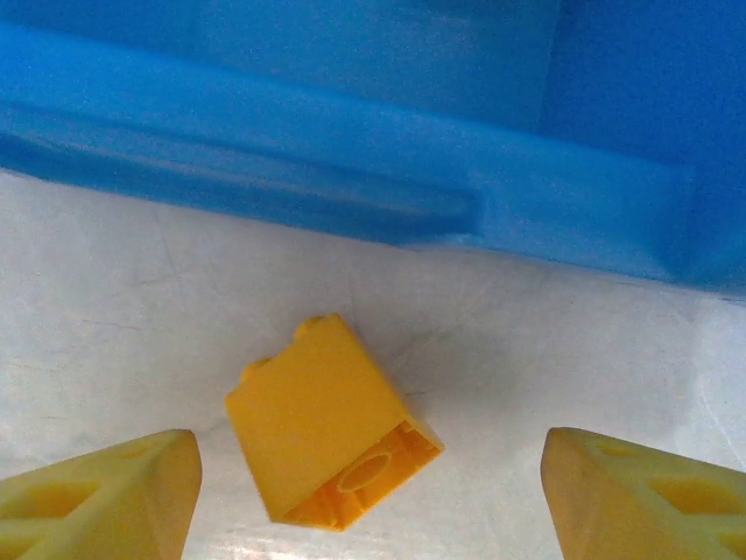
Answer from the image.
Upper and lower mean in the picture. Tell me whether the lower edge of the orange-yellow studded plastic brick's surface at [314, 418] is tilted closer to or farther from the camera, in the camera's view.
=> Closer to the camera.
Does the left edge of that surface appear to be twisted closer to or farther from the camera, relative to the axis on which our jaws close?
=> Farther from the camera.
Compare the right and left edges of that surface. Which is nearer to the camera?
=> The right edge.
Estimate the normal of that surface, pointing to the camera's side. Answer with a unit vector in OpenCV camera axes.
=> (-0.30, -0.49, -0.82)
